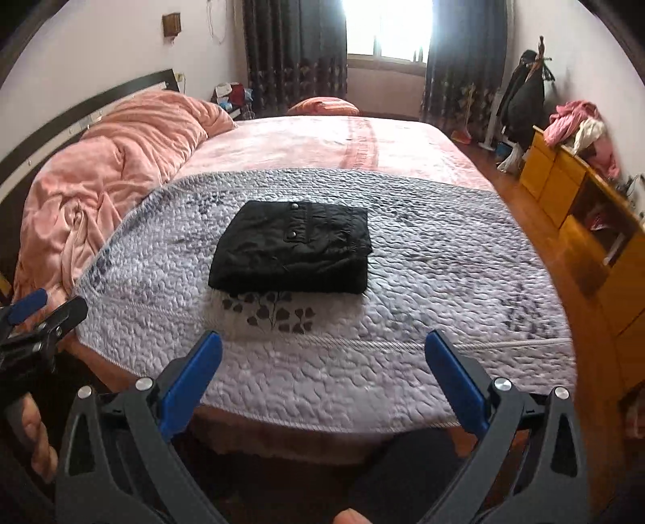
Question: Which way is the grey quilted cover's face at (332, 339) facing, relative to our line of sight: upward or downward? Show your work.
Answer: Normal (right, down, forward): [-0.02, -0.66, -0.75]
Result: up

